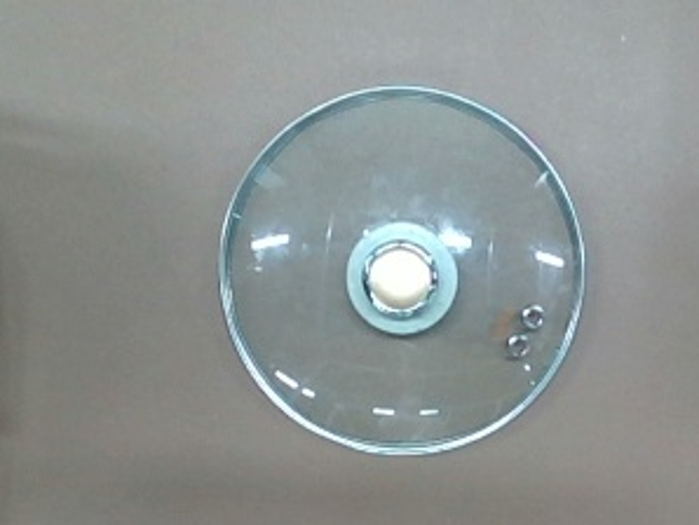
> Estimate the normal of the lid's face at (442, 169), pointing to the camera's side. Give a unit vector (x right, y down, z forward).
(-0.10, 0.00, -1.00)
